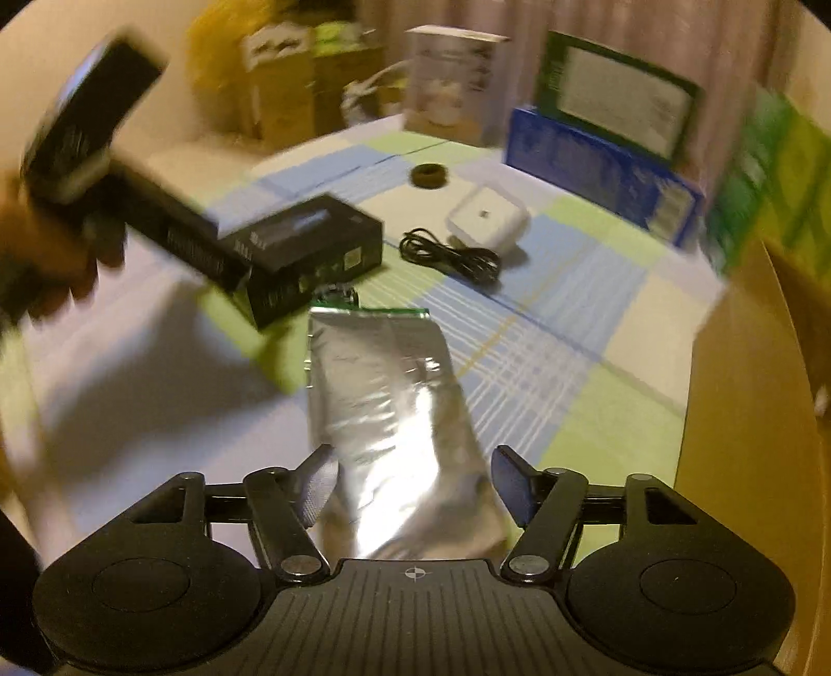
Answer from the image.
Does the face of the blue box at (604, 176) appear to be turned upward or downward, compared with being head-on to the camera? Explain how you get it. Normal (right, down, forward): x=-0.63, y=0.52, z=-0.58
Result: Downward
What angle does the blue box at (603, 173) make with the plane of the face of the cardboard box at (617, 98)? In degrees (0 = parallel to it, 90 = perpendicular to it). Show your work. Ends: right (696, 225); left (505, 132)
Axis, left to right (right, down, forward): x=0.77, y=0.51, z=-0.38
Other normal: x=-0.63, y=0.55, z=-0.55
Result: 0°
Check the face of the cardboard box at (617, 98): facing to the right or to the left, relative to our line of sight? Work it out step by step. Normal (right, down, forward): x=-0.63, y=0.55, z=-0.55
Result: To the left
